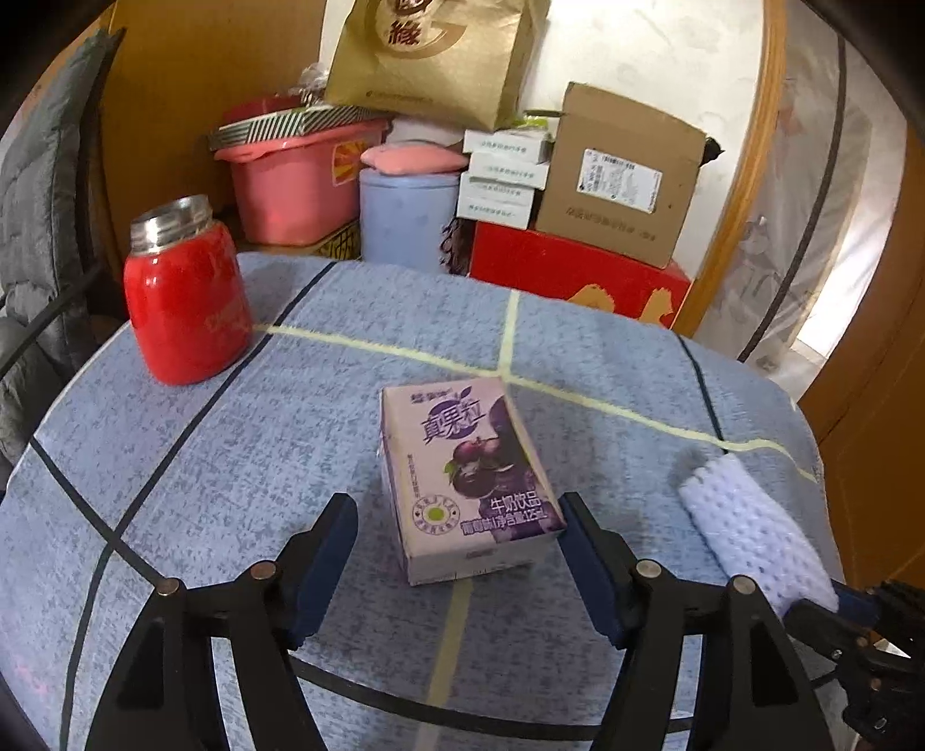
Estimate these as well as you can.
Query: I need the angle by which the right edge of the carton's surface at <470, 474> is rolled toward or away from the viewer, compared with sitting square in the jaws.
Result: 2 deg away
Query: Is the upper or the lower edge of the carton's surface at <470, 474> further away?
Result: Upper
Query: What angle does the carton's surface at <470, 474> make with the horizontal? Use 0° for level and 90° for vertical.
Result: 4 deg
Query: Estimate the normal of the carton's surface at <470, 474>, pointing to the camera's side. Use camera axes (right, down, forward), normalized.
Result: x=0.05, y=-0.71, z=-0.70
